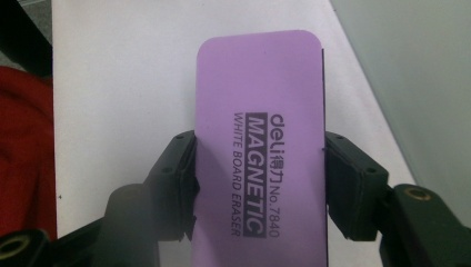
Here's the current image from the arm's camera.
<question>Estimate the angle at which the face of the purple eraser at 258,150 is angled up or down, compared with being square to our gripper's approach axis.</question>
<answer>27° up.</answer>
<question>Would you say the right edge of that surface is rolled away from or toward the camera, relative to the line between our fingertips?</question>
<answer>Toward.</answer>
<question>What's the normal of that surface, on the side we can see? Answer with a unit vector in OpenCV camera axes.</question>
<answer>(-0.17, -0.16, -0.97)</answer>
